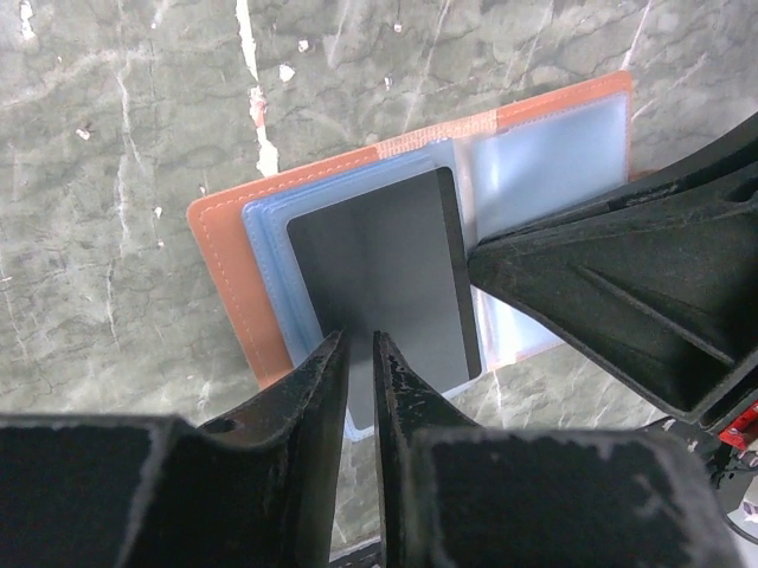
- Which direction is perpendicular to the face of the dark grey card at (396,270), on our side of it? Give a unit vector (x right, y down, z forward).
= [0.35, 0.36, -0.87]
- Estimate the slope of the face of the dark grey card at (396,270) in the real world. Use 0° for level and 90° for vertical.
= 2°
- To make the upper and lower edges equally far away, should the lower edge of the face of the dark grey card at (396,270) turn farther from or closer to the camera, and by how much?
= Turn it 21° closer to the camera
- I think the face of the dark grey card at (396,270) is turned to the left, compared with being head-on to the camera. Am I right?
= No
